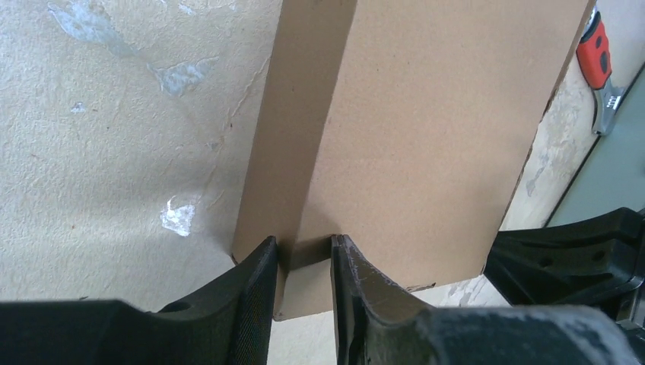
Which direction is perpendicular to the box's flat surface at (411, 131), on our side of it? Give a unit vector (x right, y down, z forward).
(0.55, 0.33, -0.77)
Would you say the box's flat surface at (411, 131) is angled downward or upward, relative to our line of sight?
Down
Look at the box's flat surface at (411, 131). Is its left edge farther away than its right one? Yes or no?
No
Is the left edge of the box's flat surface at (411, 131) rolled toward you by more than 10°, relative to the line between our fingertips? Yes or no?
Yes
